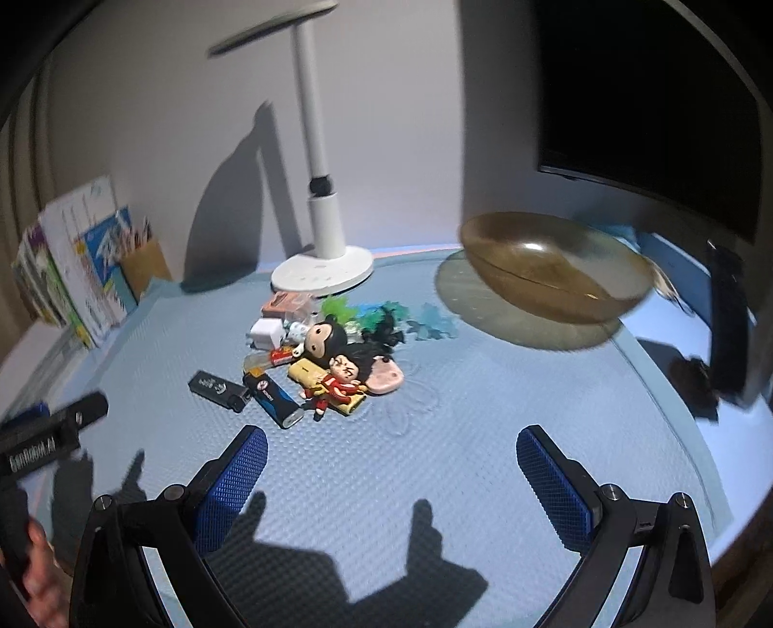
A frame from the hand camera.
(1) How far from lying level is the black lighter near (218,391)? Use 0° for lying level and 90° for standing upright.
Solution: 2°.
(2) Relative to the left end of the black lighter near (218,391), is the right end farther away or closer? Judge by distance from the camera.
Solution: Closer.
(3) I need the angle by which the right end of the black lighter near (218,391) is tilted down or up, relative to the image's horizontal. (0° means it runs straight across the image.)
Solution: Down by 25°.
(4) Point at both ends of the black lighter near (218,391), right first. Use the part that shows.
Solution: (248,404) and (190,377)
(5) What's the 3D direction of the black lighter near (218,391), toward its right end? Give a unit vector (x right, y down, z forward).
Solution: (0.94, 0.16, -0.30)
